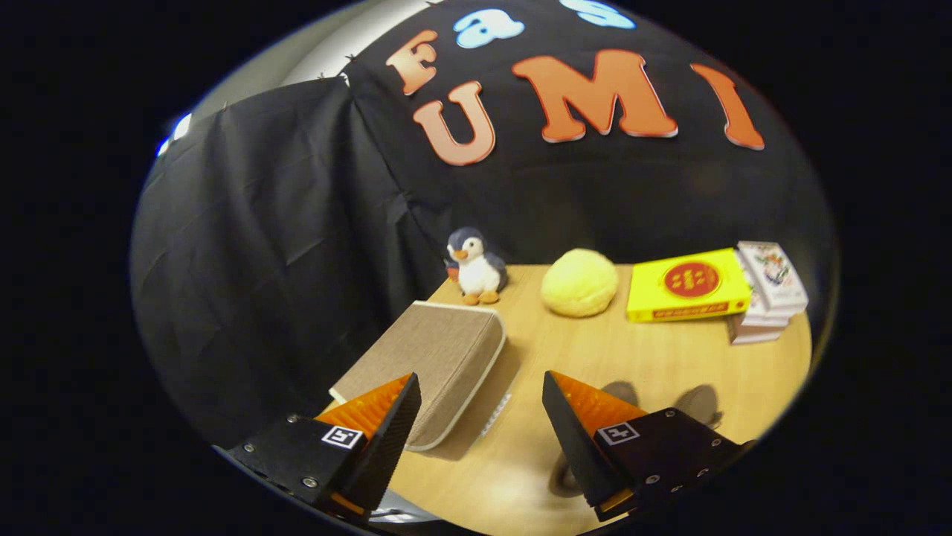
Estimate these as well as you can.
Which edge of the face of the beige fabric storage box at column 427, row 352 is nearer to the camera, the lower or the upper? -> the lower edge
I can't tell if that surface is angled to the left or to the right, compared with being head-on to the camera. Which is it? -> to the left
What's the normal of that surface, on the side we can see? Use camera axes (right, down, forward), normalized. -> (-0.34, -0.81, -0.48)
